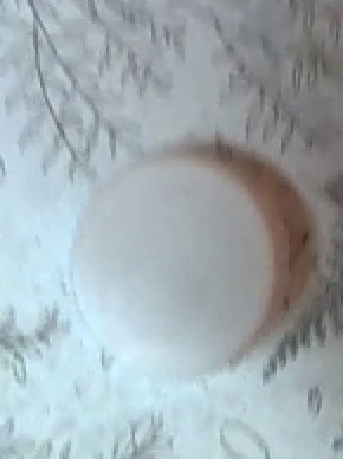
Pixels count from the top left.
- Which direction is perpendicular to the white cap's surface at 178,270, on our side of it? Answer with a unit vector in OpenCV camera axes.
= x=-0.24, y=0.03, z=-0.97
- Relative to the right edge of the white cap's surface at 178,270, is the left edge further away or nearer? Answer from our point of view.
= Further away
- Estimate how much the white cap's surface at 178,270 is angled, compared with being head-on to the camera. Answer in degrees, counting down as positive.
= 4
